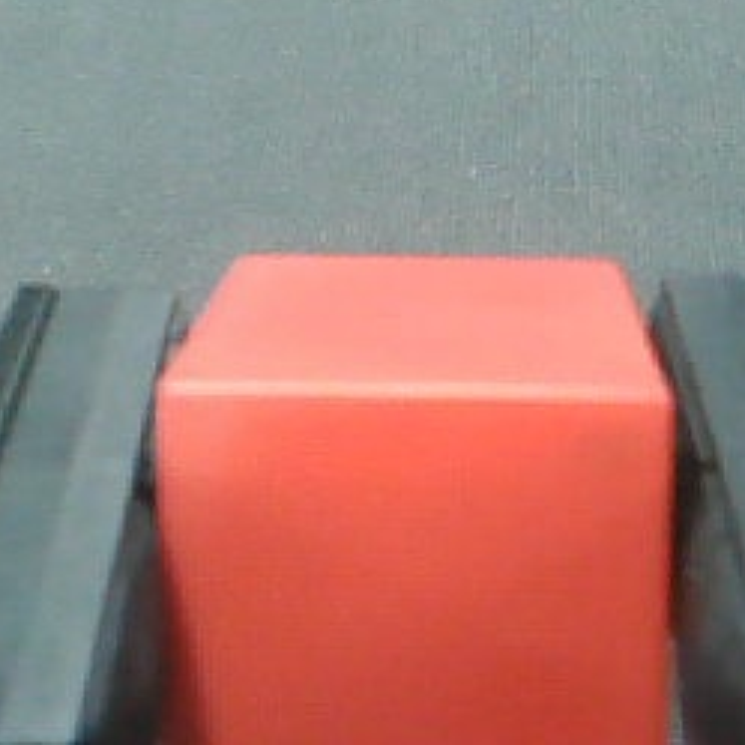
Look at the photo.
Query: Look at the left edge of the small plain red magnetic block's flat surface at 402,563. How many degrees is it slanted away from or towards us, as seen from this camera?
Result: 1 deg towards us
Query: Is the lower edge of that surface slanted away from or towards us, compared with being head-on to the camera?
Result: away from us
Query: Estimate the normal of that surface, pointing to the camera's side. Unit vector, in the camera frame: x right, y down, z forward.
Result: [0.00, 0.39, -0.92]
